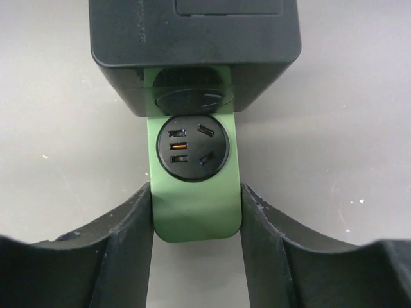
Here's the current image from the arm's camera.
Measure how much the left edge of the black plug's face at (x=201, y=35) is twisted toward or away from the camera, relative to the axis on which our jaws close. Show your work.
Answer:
Normal (right, down, forward): [0.09, -0.04, -1.00]
Line between the fingertips: [1.00, 0.01, 0.01]
Result: 4° toward the camera
